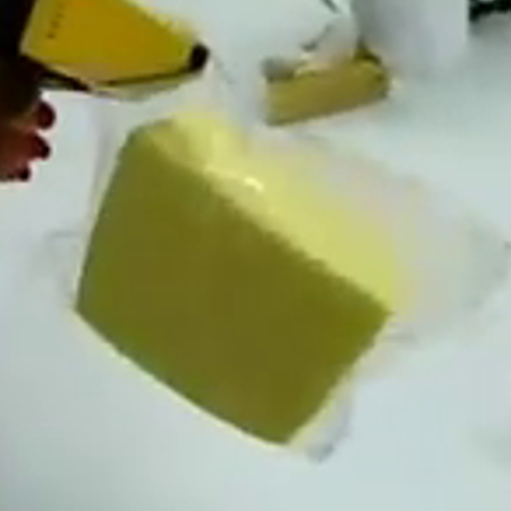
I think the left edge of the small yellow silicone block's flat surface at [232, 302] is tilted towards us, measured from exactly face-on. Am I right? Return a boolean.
false
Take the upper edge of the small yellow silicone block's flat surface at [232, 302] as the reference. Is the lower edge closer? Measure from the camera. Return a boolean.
false
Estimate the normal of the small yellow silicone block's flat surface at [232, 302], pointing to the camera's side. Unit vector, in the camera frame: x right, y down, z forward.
x=-0.39, y=0.37, z=-0.84
